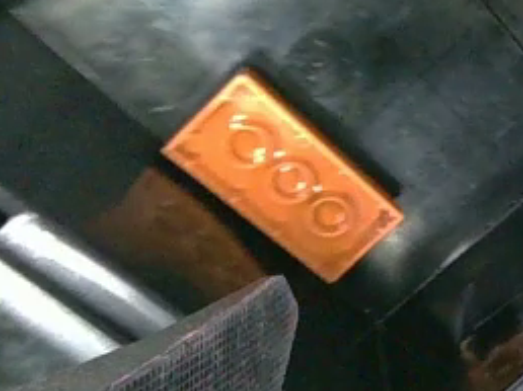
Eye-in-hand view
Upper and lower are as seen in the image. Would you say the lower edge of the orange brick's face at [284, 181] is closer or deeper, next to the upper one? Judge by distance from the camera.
Deeper

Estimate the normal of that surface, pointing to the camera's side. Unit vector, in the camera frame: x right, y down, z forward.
x=0.02, y=0.30, z=-0.95

